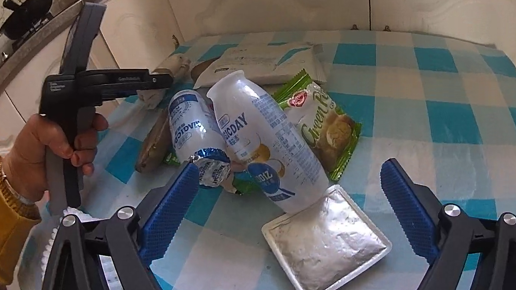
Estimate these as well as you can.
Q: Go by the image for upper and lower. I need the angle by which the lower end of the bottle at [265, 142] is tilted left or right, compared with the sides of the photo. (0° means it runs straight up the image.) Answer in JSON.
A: {"direction": "right", "degrees": 35}
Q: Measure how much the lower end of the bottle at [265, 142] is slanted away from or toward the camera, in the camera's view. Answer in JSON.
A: {"direction": "away", "degrees": 2}
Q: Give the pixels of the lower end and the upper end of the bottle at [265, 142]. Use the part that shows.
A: [311, 204] and [222, 78]
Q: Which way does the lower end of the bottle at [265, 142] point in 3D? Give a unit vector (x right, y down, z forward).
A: [0.57, 0.82, 0.02]
